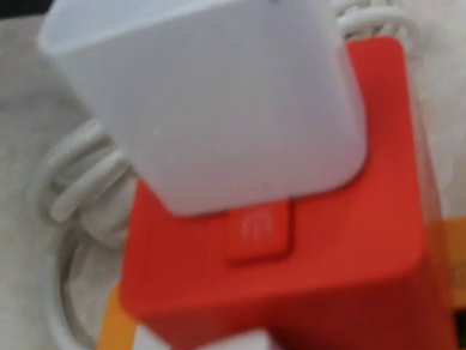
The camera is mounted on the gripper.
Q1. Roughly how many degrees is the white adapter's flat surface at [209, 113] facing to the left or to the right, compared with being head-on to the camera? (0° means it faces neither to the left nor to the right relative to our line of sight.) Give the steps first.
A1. Normal (right, down, forward): x=-0.07, y=0.72, z=-0.69
Result: To the left by 8°.

